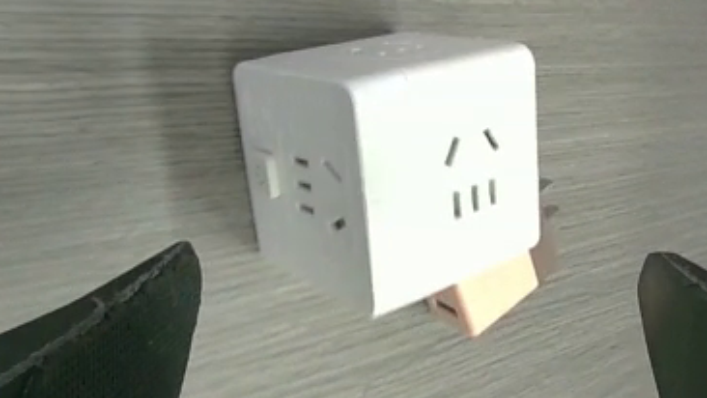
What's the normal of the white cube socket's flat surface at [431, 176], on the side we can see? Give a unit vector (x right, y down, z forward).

x=0.57, y=0.20, z=-0.79

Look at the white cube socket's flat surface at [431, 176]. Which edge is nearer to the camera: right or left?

The left edge.

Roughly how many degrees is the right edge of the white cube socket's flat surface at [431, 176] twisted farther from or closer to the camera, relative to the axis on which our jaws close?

Farther from the camera by 41 degrees.

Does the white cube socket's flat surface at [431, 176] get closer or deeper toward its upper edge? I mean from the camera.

Closer.

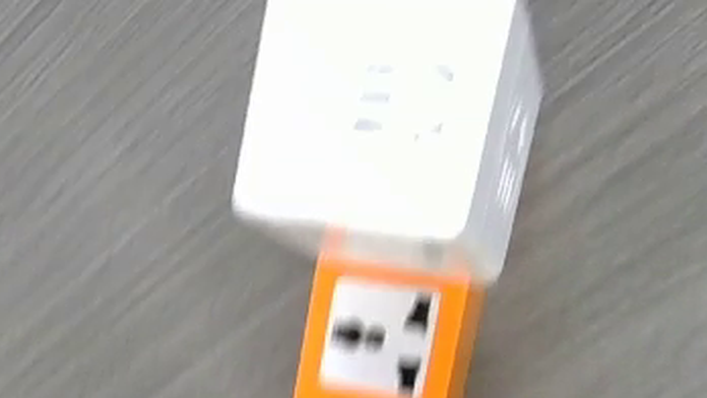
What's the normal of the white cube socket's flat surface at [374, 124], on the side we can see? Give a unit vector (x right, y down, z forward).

x=-0.27, y=-0.19, z=-0.94

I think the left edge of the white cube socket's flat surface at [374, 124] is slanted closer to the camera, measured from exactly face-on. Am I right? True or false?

False.

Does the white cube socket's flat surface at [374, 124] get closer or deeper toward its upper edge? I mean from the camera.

Deeper.

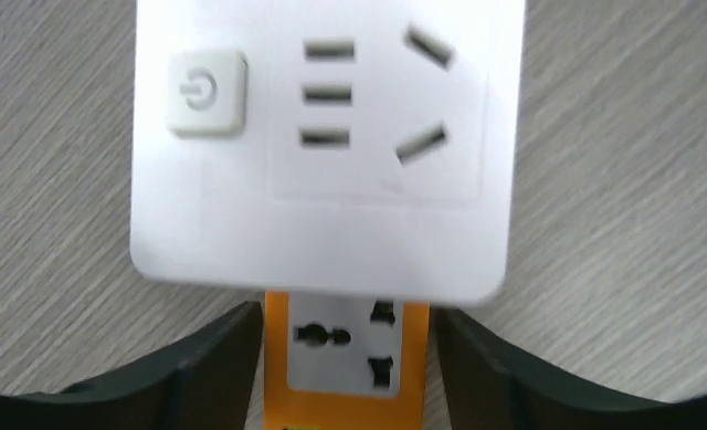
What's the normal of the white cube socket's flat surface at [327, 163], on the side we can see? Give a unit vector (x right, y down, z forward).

x=-0.16, y=-0.05, z=-0.99

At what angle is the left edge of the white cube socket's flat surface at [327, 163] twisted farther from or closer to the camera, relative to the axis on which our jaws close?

Farther from the camera by 9 degrees.

